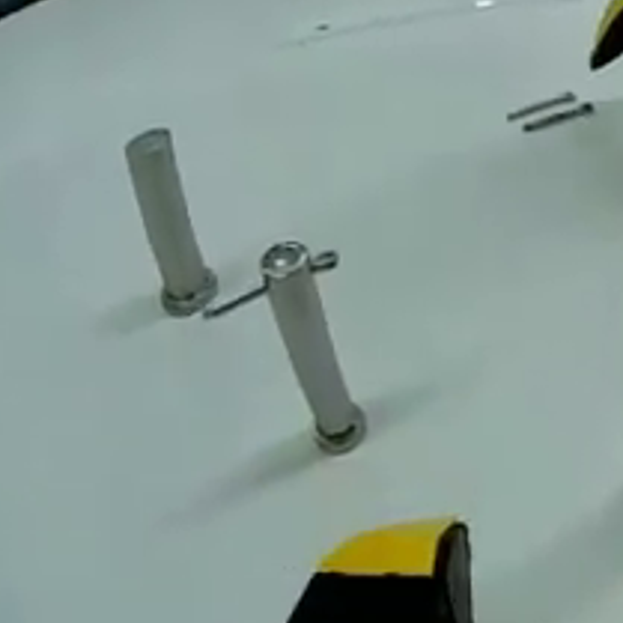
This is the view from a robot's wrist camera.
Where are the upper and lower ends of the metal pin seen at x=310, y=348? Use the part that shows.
x=280, y=243 and x=348, y=449
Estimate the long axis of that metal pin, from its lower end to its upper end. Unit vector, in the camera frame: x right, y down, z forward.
(-0.23, -0.74, -0.64)
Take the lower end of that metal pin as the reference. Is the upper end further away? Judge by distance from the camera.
No.
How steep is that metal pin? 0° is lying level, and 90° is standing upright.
89°.
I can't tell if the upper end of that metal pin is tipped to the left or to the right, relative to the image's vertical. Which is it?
Left.
